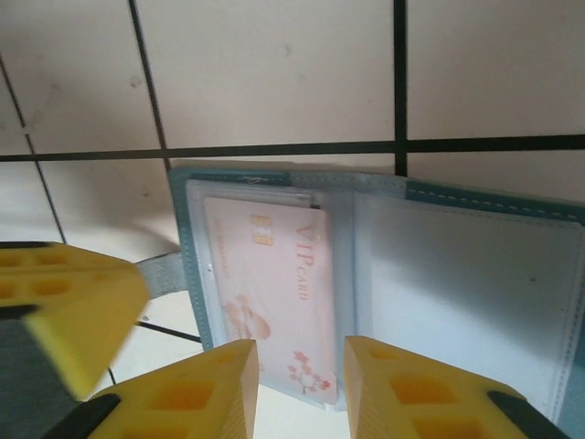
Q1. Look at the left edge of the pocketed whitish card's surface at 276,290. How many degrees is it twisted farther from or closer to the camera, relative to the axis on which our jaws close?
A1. 27° farther

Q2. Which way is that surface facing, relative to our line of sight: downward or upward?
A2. down

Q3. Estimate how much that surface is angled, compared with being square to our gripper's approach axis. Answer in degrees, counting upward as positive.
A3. 4

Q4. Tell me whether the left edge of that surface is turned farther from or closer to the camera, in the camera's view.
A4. farther

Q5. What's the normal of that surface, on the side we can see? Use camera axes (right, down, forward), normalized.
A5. x=-0.47, y=0.34, z=-0.82

